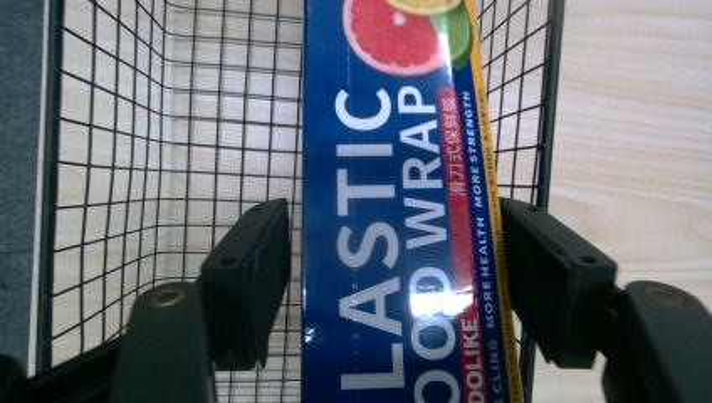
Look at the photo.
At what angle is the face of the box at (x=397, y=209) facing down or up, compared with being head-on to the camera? Up by 12 deg
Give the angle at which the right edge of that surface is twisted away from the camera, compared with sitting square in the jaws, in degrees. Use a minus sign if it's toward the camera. 4
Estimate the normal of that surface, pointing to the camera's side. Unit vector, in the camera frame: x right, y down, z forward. [0.07, -0.23, -0.97]
